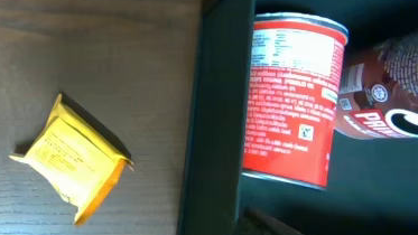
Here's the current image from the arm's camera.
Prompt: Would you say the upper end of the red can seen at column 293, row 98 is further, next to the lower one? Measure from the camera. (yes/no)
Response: Yes.

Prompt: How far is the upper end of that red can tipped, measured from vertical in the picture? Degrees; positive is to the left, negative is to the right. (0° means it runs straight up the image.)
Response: -4

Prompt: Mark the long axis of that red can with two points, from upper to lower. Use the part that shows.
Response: column 298, row 12 and column 287, row 183

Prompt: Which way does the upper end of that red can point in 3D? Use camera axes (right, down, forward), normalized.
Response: x=0.11, y=-0.98, z=0.15

